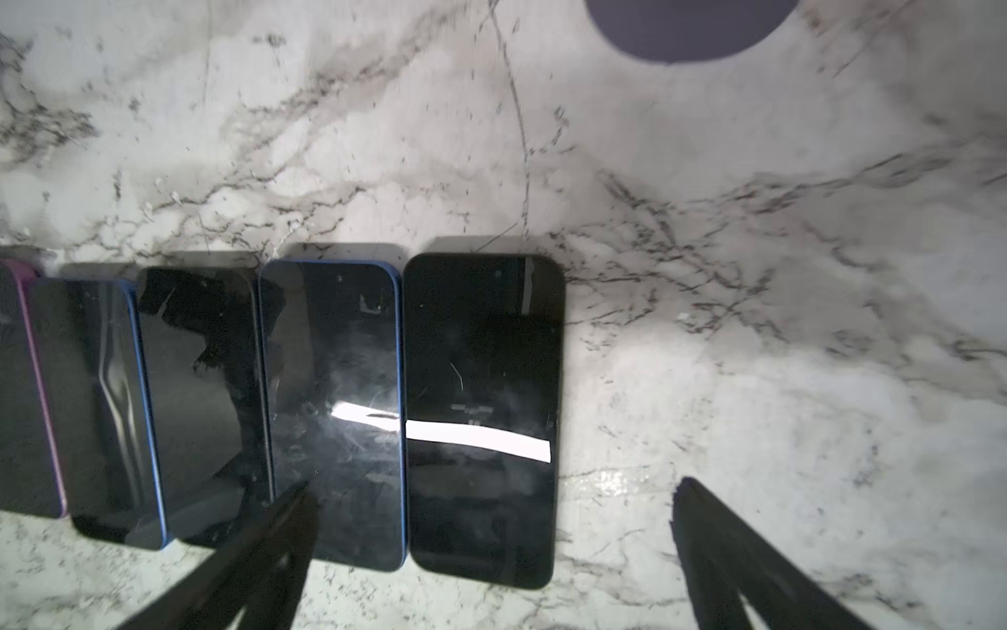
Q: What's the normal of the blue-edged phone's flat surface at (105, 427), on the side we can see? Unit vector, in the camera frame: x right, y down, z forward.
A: [-0.12, 0.17, -0.98]
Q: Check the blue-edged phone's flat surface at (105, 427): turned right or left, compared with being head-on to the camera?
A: left
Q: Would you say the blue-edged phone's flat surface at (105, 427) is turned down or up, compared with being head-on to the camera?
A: down
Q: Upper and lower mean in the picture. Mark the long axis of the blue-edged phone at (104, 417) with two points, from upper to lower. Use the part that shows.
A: (89, 278) and (120, 565)
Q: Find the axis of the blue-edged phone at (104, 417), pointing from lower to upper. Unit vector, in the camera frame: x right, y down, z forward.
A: [0.06, -0.98, -0.18]
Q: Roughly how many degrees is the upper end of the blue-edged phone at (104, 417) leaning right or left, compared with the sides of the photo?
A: 6° left
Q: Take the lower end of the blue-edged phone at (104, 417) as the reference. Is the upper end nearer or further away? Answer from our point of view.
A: nearer
